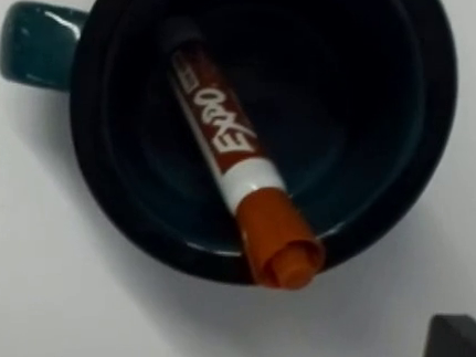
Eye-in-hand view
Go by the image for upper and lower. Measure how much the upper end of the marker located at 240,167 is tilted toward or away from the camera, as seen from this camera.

Away from the camera by 45°

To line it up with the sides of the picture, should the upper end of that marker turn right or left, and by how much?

Turn it right by 26°

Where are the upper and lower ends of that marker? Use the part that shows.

181,46 and 299,288

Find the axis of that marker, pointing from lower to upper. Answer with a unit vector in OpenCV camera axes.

x=-0.31, y=-0.66, z=0.68

